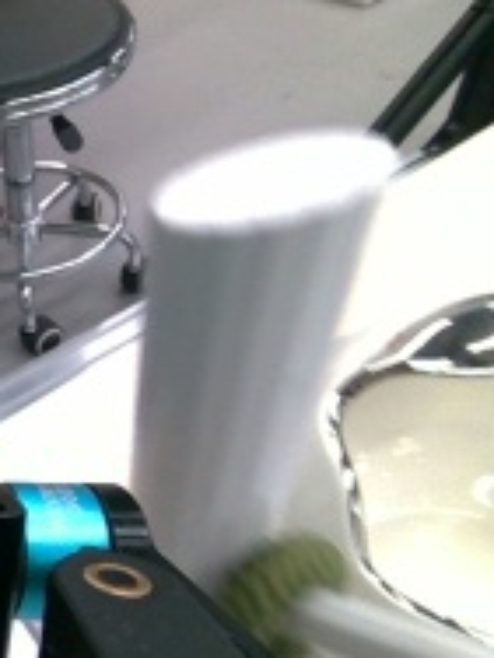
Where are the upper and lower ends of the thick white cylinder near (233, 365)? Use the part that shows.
(276, 131) and (191, 582)
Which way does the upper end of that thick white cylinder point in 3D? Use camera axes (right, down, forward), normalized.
(0.11, -0.79, -0.61)
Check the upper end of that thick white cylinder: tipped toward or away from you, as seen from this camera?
Toward
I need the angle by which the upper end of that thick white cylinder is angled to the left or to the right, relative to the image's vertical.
Right by 11 deg
